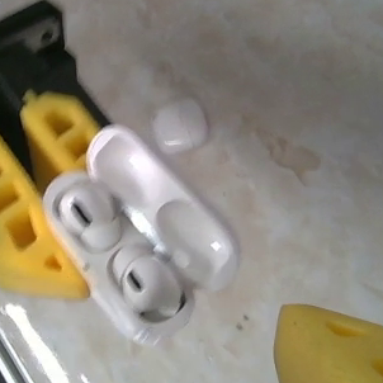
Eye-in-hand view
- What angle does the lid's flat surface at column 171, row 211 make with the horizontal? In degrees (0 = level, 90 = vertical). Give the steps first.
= Normal (right, down, forward): x=-0.44, y=0.20, z=-0.88
Up: x=-0.18, y=-0.29, z=-0.94
Result: 32 degrees
